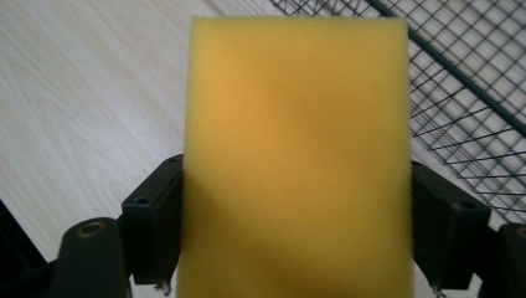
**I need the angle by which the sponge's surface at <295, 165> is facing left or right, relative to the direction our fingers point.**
2 degrees left

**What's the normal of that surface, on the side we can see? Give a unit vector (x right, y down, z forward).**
(-0.02, -0.04, -1.00)

